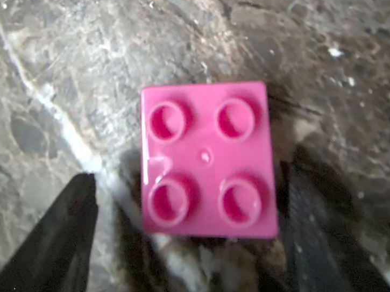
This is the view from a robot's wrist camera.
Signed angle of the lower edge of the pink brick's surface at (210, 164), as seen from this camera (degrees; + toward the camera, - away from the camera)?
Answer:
-2
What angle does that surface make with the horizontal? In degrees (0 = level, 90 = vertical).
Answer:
11°
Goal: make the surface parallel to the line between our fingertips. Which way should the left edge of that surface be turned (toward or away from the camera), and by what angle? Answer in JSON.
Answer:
{"turn": "toward", "degrees": 6}
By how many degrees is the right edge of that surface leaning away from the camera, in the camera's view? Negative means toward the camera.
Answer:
-2
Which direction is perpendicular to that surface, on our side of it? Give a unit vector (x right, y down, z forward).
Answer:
[-0.08, 0.00, -1.00]
